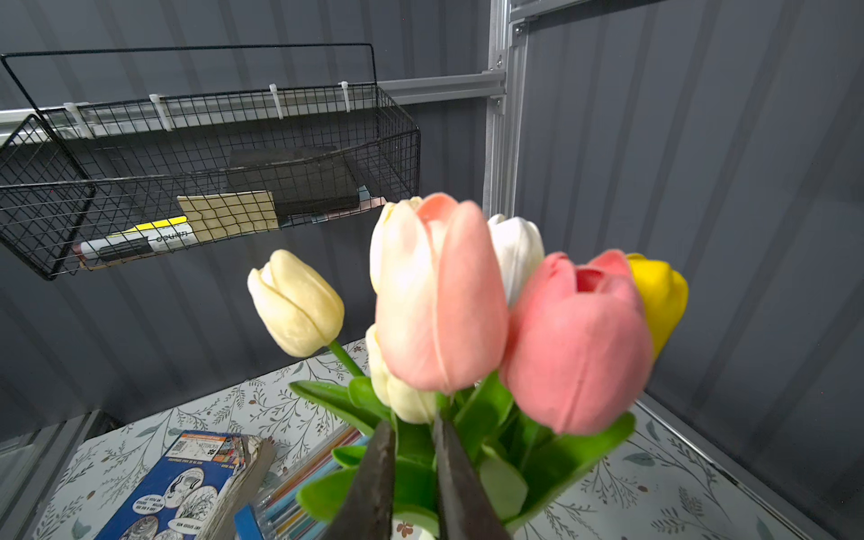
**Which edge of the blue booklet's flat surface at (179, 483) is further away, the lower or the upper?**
upper

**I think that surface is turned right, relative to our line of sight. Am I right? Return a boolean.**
false

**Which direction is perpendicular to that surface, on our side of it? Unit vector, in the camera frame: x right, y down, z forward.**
[-0.10, -0.86, -0.50]

